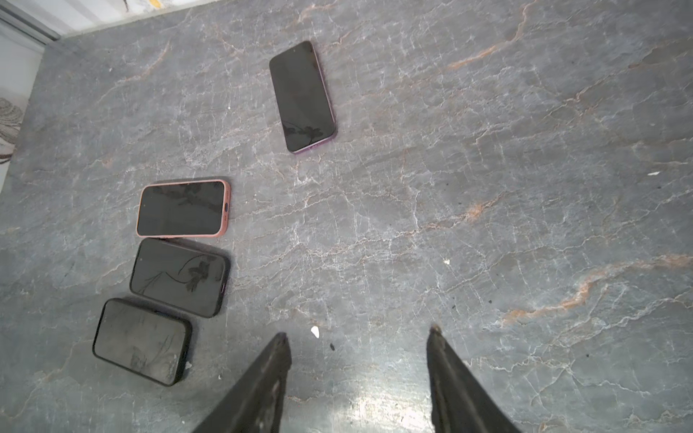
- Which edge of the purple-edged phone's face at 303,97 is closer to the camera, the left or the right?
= Right.
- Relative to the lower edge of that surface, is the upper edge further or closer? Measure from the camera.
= Further.
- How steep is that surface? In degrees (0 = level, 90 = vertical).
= 2 degrees.
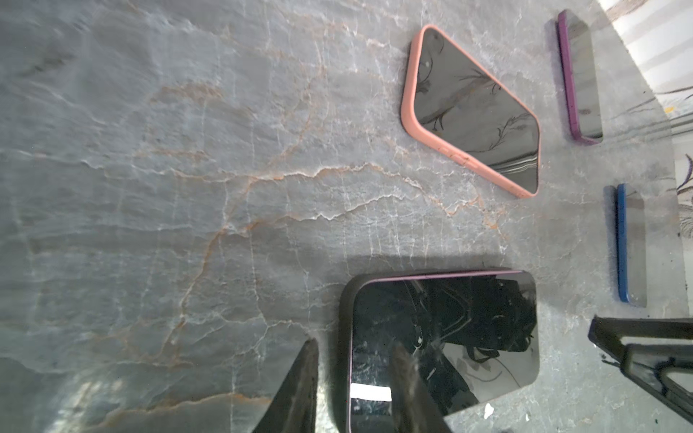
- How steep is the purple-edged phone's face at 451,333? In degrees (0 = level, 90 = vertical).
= 4 degrees.
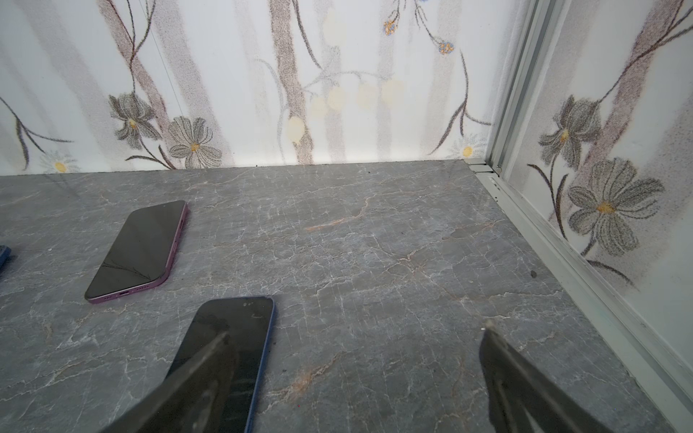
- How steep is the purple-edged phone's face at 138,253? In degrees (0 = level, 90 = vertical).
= 2 degrees.
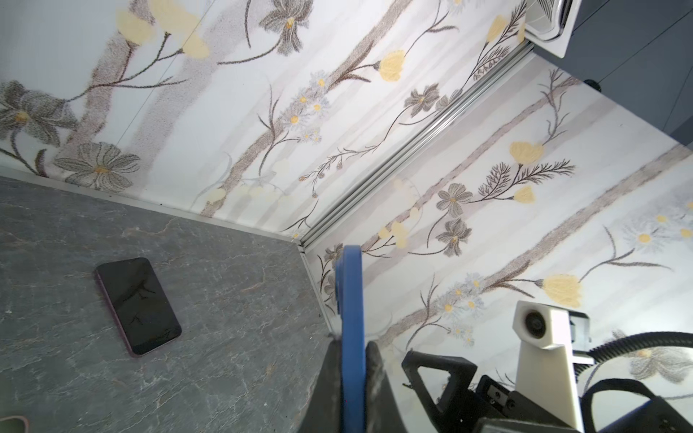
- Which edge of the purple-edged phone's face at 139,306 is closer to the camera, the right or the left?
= Left.
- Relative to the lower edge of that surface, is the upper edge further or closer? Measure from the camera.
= Further.
